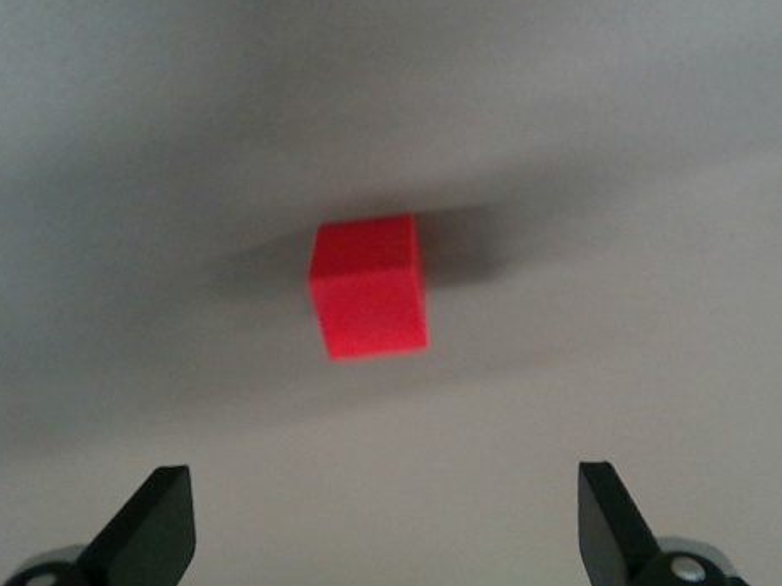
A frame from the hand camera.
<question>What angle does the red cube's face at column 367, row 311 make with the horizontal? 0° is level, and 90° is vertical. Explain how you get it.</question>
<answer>Normal (right, down, forward): (-0.04, 0.51, -0.86)
Up: (-0.02, 0.60, -0.80)
Result: 6°</answer>
